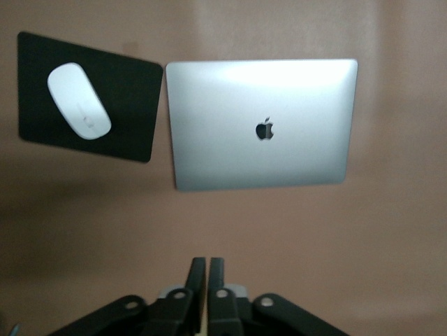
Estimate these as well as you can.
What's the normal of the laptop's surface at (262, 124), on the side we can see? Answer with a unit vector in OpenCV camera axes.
[0.08, 0.31, -0.95]
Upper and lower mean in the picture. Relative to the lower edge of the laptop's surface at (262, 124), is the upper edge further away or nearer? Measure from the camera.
Nearer.
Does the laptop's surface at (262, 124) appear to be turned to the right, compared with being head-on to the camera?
Yep.
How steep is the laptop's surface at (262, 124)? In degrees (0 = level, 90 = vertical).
0°.
